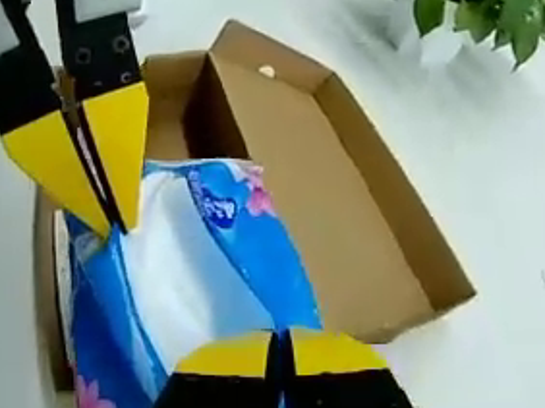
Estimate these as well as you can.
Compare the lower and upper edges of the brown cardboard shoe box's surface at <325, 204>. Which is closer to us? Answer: The lower edge
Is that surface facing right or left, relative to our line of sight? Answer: Right
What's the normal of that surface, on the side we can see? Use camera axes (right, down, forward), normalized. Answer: [0.59, -0.60, -0.54]
